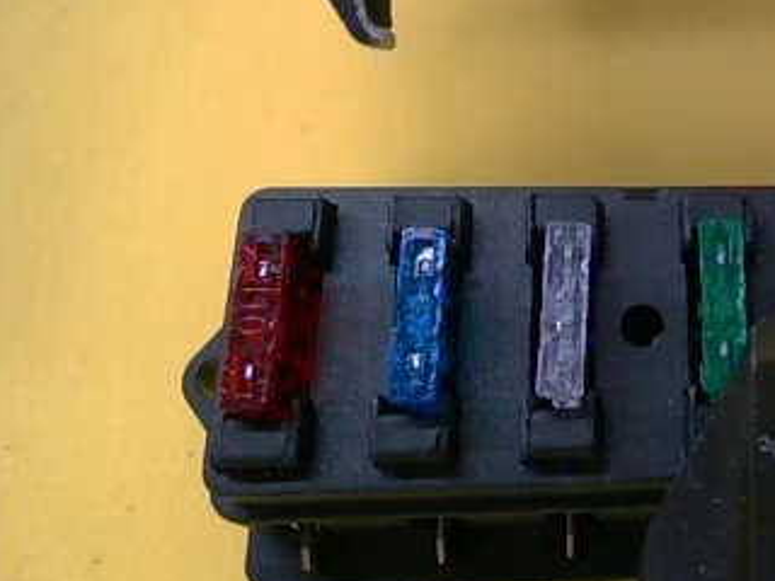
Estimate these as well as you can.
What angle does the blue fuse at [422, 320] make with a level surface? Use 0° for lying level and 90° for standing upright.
6°

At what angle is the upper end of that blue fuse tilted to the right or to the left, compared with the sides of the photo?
4° right

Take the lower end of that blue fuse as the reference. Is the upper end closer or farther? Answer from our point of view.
farther

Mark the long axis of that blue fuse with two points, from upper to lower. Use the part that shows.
[428, 228] and [416, 415]

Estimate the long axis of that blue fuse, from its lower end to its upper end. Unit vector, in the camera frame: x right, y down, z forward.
x=0.06, y=-0.91, z=0.42

